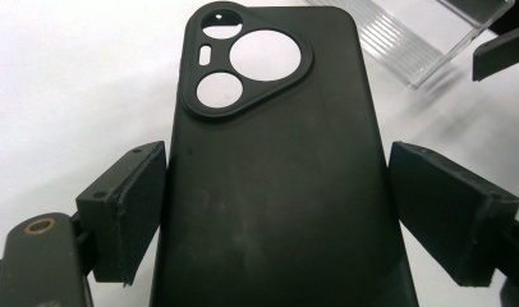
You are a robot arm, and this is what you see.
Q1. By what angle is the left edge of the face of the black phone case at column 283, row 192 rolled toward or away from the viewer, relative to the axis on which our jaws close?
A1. away from the viewer by 2°

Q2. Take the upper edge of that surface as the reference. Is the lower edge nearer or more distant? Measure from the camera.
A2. nearer

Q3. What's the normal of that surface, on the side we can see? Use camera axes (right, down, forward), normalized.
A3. (0.01, -0.37, -0.93)

